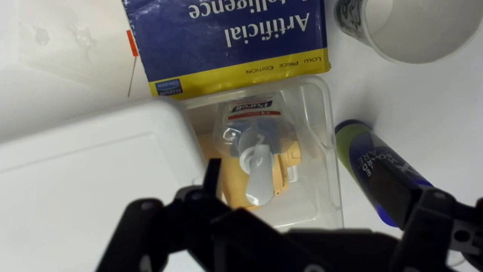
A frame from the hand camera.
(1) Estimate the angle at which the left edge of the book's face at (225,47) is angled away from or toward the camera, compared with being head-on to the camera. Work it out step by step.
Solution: Normal (right, down, forward): x=0.00, y=0.39, z=-0.92
Result: 3 deg away from the camera
